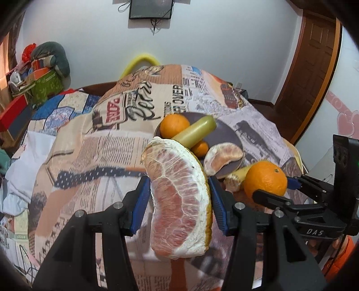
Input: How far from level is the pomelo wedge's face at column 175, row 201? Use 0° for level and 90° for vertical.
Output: 33°
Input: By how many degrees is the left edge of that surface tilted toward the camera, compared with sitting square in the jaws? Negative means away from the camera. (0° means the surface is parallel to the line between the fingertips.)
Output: -22
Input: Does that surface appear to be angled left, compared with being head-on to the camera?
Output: yes
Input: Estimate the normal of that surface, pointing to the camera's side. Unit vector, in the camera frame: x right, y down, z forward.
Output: [-0.36, -0.44, -0.82]
